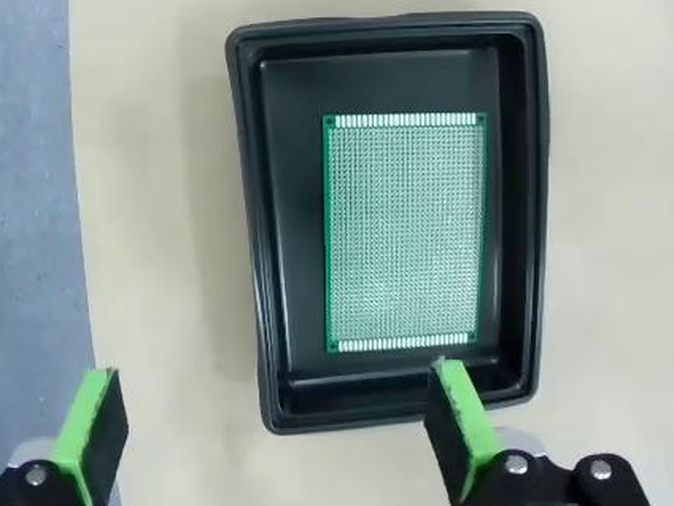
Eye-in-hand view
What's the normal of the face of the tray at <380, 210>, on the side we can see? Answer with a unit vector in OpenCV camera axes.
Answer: x=0.10, y=0.31, z=-0.95
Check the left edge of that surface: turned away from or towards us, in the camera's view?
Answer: Towards
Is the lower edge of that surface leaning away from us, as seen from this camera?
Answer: Yes
